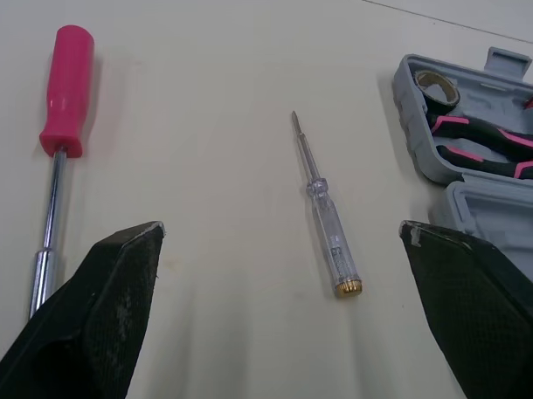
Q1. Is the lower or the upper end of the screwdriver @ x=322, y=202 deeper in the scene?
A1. Upper.

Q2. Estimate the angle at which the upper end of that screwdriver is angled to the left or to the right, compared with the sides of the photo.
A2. Left by 18 degrees.

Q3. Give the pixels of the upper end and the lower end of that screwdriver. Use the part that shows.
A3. x=293, y=112 and x=351, y=295

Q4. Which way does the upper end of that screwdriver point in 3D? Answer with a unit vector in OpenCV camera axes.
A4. (-0.20, -0.87, 0.46)

